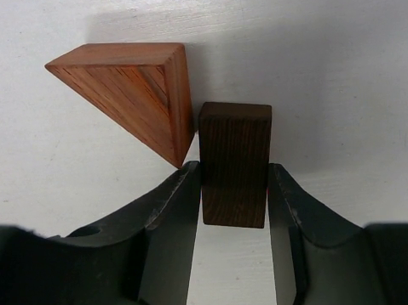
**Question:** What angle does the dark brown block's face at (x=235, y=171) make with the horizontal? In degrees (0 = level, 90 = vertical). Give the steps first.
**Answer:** Normal (right, down, forward): [-0.15, 0.52, -0.84]
Up: [-0.17, 0.53, -0.83]
Result: 1°

